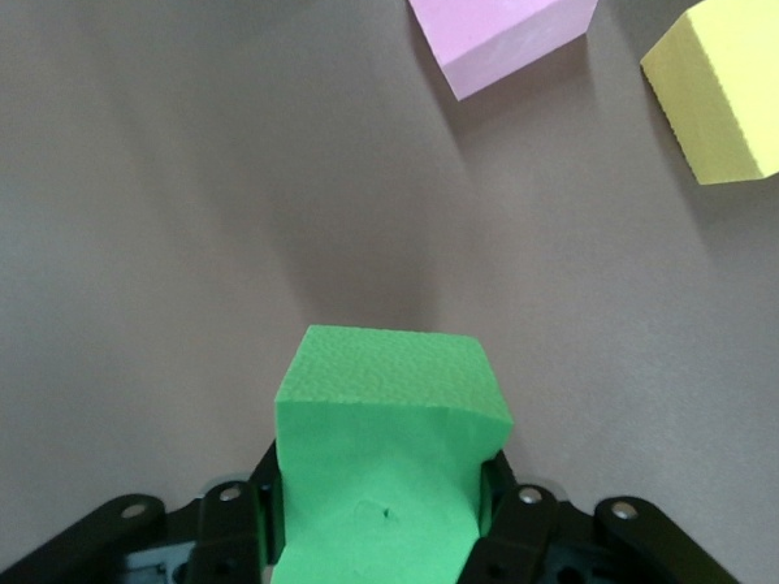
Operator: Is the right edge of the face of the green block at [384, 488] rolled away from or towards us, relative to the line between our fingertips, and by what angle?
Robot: Away by 3 degrees
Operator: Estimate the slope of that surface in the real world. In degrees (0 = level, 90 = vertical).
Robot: 14 degrees
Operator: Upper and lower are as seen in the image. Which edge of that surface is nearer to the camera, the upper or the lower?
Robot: Upper
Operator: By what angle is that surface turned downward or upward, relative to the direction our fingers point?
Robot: Down by 7 degrees
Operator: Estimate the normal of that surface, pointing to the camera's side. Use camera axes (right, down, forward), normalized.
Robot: x=-0.01, y=0.23, z=-0.97
